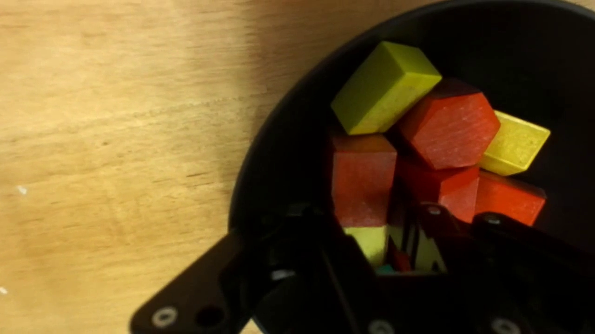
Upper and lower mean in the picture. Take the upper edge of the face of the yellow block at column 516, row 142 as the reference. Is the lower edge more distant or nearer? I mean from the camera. More distant.
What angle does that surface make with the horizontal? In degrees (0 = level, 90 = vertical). 21°.
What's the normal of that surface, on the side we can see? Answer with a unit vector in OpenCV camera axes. (-0.31, 0.38, -0.87)
